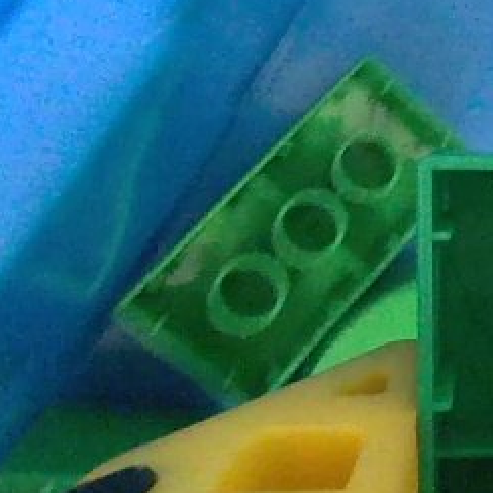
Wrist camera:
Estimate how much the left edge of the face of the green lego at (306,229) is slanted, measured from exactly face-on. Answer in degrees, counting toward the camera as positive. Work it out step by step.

Normal (right, down, forward): x=-0.07, y=-0.01, z=-1.00
Result: 0

